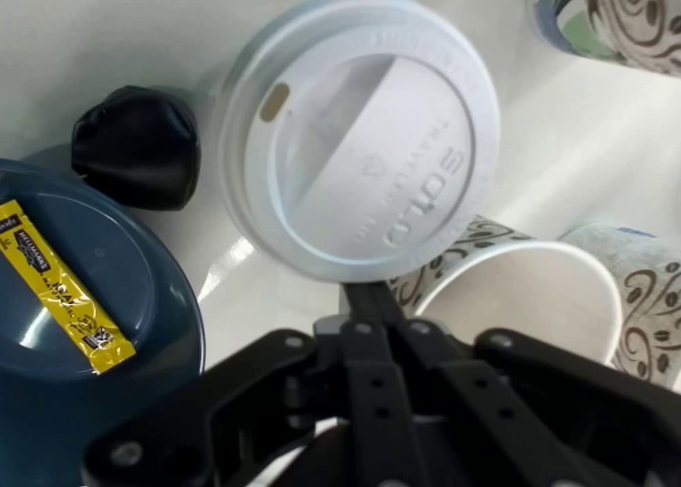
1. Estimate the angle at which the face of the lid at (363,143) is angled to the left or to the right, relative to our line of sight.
right by 13°
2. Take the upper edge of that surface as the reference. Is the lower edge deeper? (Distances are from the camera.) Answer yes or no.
yes
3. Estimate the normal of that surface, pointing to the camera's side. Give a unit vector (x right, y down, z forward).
x=0.18, y=0.37, z=-0.91
